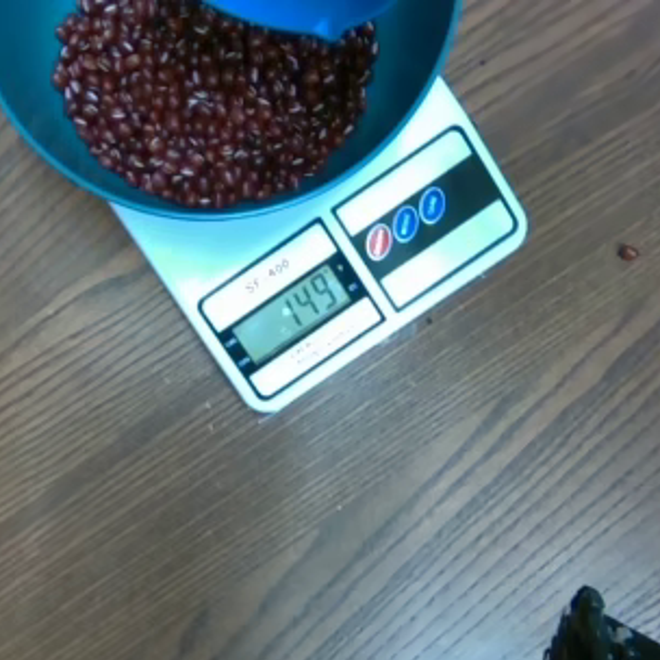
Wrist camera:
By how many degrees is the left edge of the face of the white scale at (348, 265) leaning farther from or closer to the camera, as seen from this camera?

Closer to the camera by 11 degrees

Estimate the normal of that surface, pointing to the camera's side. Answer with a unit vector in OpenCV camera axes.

(0.17, 0.06, -0.98)

